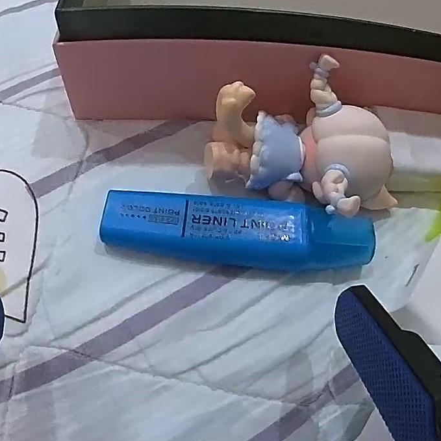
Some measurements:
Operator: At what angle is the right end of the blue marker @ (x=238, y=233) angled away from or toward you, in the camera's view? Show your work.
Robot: Ends: right (x=375, y=243); left (x=100, y=218)
Axis, left to right (right, down, forward): (0.99, 0.10, 0.04)
Result: away by 6 deg
